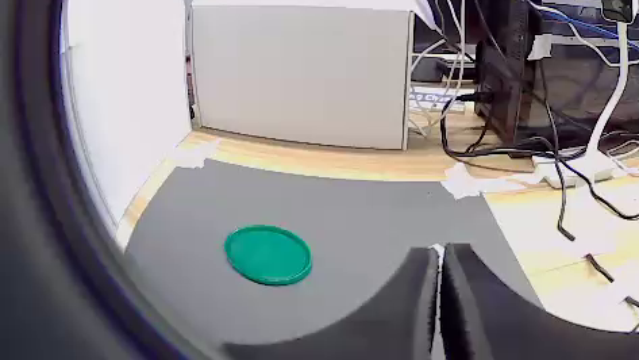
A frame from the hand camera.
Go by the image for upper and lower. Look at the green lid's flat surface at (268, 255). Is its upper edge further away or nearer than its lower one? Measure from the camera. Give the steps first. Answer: Normal (right, down, forward): x=-0.05, y=-0.86, z=-0.50
Result: Further away.
